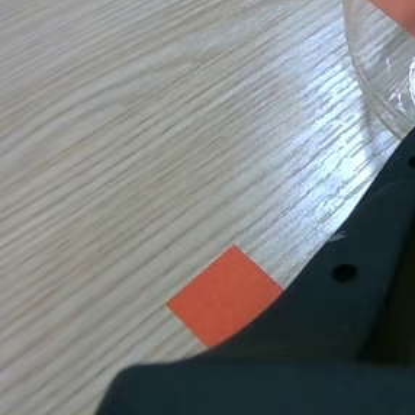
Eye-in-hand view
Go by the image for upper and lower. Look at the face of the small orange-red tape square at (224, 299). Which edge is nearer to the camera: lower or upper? the lower edge
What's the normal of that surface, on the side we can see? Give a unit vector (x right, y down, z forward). (-0.32, -0.43, -0.84)
